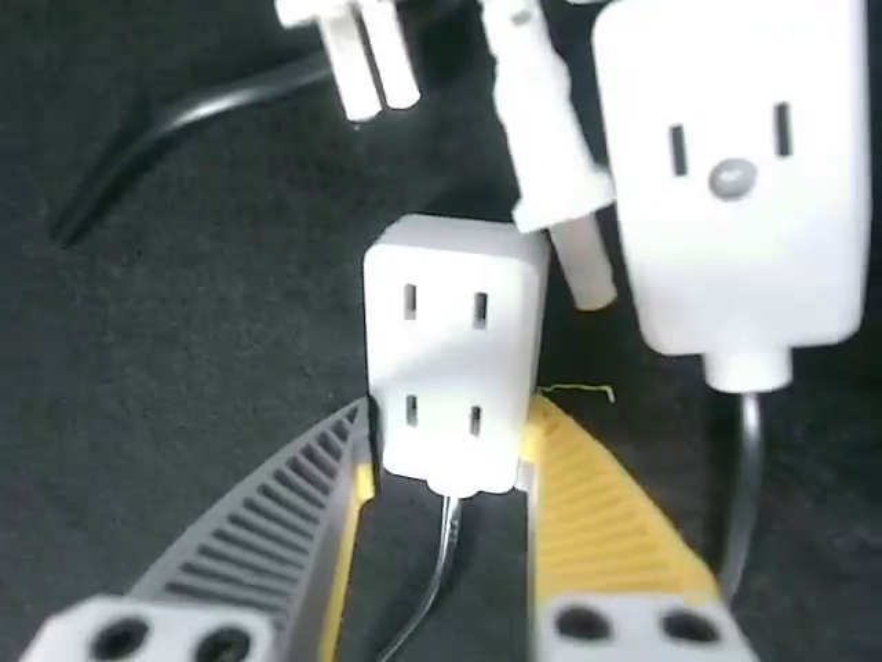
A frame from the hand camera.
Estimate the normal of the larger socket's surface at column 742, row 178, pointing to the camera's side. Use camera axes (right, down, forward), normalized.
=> x=-0.32, y=0.37, z=-0.87
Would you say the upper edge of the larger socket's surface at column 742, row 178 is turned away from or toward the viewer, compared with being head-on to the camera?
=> toward the viewer
